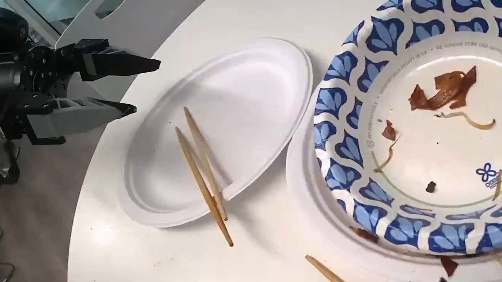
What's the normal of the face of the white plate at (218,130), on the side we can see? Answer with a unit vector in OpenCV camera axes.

(-0.52, -0.60, -0.61)

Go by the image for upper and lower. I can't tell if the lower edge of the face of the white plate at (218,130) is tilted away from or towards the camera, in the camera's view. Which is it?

towards

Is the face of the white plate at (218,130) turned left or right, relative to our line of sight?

left

